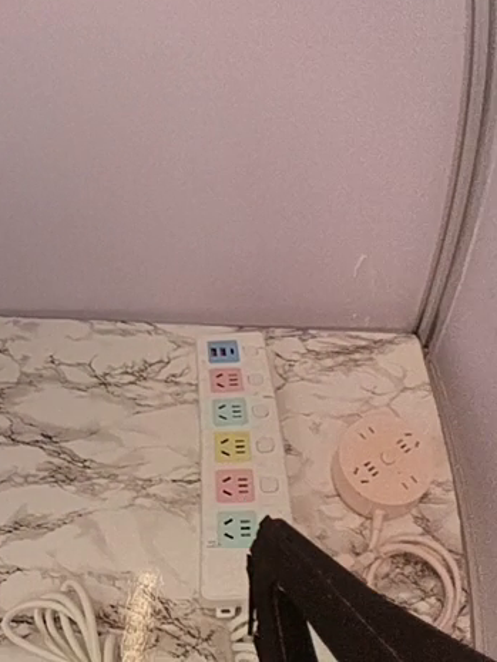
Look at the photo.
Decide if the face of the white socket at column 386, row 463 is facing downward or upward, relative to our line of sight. up
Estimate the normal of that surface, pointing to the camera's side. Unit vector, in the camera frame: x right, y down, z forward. x=0.05, y=-0.74, z=-0.67
